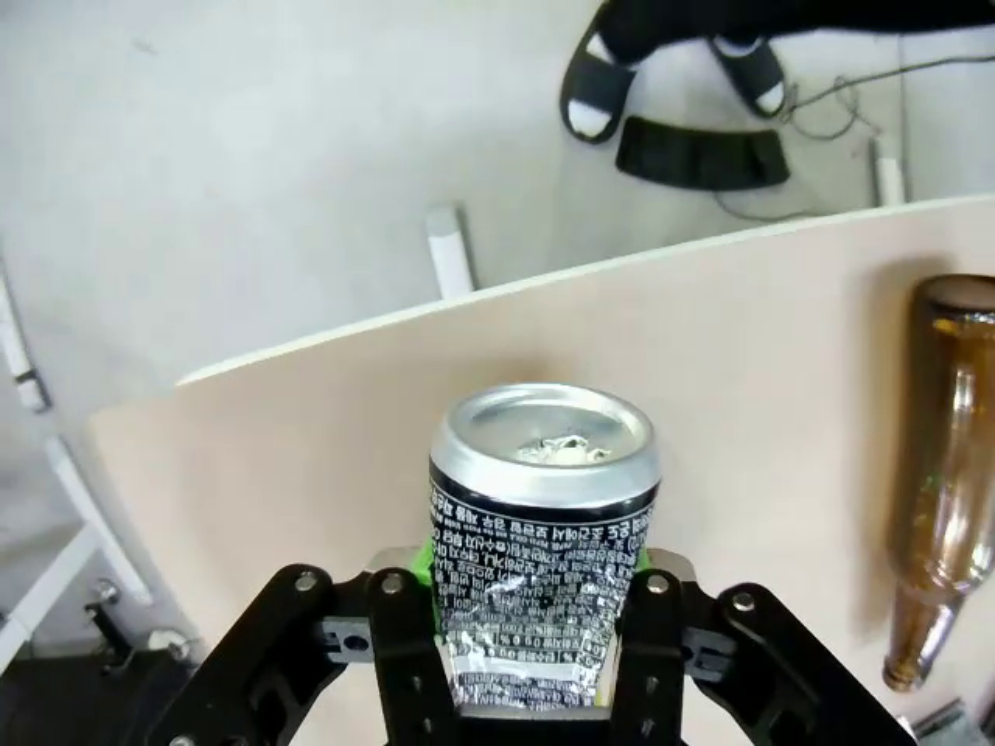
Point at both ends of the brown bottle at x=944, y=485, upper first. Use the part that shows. x=943, y=275 and x=907, y=692
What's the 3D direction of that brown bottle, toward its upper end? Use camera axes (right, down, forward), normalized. [-0.32, -0.90, -0.29]
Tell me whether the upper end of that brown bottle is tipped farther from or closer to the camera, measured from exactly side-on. Closer to the camera
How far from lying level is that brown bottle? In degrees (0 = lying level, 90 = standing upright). 2°
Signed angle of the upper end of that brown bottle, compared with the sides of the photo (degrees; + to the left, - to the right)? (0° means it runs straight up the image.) -5
